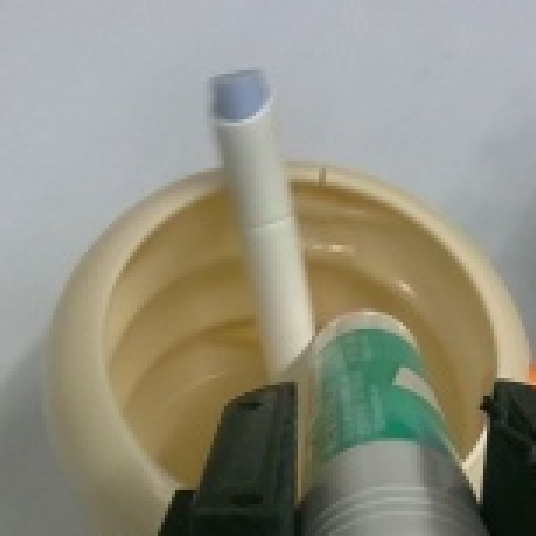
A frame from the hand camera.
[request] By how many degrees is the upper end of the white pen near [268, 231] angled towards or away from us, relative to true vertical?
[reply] away by 31°
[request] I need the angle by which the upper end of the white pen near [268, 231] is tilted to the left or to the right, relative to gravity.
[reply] left by 23°
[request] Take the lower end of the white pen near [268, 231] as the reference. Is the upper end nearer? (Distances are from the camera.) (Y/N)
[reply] Y
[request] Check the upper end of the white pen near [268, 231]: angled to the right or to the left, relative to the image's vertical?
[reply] left
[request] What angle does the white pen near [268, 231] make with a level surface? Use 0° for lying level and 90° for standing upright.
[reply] 54°
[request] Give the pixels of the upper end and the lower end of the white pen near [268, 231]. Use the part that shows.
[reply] [234, 73] and [299, 375]
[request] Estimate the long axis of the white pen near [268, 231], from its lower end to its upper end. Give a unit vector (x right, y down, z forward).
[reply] [-0.20, -0.90, -0.39]
